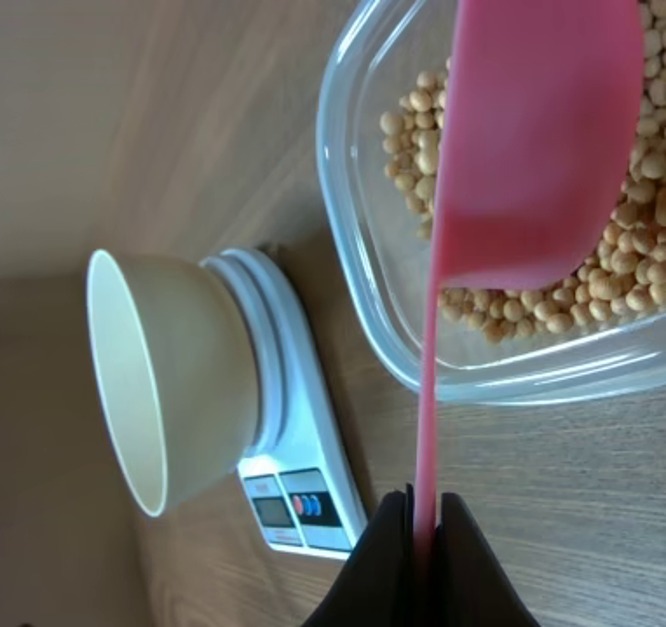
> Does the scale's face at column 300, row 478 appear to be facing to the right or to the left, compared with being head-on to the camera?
To the left
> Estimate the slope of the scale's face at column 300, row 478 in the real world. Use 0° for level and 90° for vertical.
5 degrees
